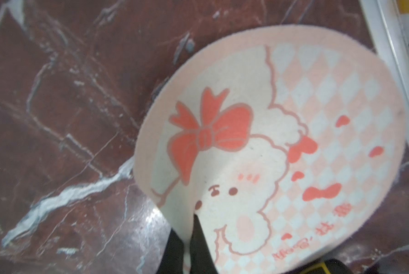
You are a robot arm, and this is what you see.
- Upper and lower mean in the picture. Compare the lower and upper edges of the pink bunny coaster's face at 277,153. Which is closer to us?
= the upper edge
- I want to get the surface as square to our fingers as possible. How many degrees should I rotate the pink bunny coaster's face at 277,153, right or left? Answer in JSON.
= {"turn": "left", "degrees": 3}
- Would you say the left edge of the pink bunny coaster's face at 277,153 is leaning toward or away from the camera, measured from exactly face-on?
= toward
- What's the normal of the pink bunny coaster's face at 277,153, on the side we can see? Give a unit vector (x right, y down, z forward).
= [0.16, 0.37, -0.91]
